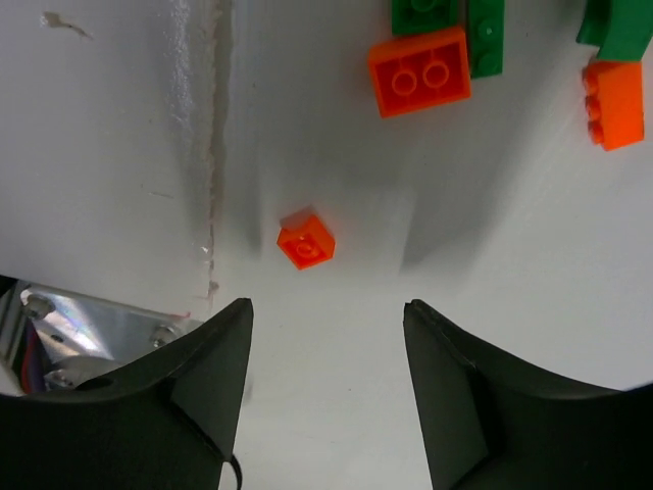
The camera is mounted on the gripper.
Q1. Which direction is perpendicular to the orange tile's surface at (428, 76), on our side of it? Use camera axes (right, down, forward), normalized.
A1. [-0.17, 0.57, -0.81]

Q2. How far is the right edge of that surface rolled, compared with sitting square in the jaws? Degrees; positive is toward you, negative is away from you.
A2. 10

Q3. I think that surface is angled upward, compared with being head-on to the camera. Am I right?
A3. no

